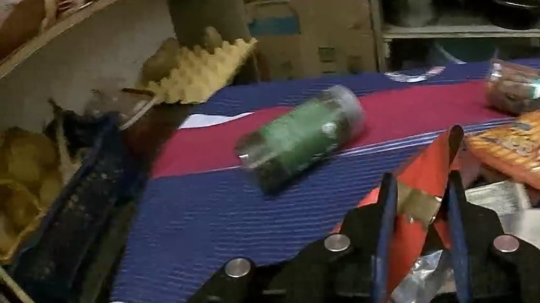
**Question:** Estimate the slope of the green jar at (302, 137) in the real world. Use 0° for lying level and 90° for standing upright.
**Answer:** 2 deg

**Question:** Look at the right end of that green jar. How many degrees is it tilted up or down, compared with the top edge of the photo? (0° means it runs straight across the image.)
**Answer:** up by 35 deg

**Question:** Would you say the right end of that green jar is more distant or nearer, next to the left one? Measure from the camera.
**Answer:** more distant

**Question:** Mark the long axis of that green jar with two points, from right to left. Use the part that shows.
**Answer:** (358, 99) and (249, 176)

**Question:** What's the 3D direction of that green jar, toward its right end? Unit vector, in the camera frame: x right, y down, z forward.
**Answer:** [0.81, -0.56, 0.20]

